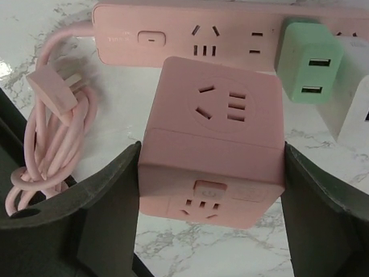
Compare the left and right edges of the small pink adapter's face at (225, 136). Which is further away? The right edge.
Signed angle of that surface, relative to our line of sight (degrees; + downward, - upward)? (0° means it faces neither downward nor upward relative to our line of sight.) -26
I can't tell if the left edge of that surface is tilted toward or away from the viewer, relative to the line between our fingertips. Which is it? Toward the viewer.
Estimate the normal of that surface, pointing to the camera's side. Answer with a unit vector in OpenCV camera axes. (0.09, -0.43, -0.90)
